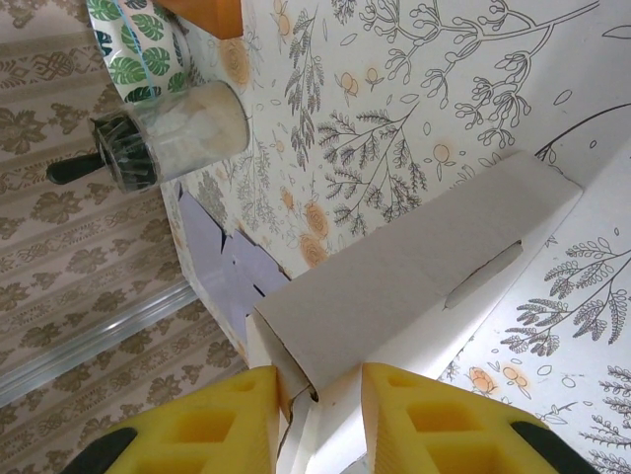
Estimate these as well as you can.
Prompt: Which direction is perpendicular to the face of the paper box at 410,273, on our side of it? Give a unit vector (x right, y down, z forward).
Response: (0.13, -0.61, -0.78)

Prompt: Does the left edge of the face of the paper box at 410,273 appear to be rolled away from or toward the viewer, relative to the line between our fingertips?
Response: toward the viewer

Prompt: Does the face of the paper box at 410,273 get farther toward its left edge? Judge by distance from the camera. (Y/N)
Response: N

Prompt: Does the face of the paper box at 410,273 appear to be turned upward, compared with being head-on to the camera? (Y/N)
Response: Y

